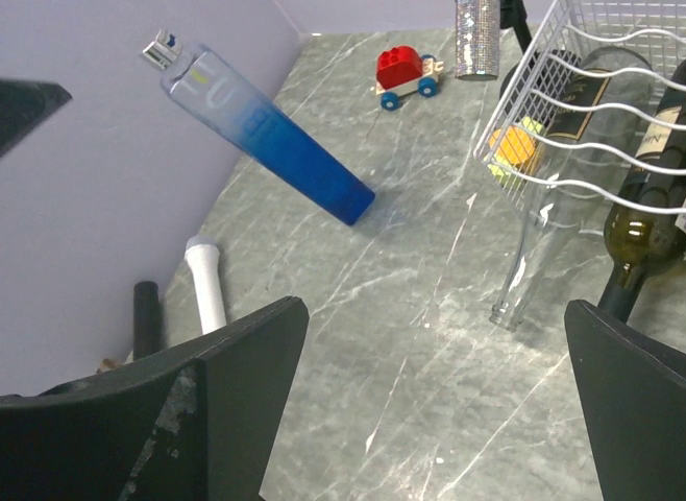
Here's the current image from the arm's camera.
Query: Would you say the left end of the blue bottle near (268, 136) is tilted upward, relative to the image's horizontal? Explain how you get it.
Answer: Ends: left (150, 42); right (363, 212)
Result: yes
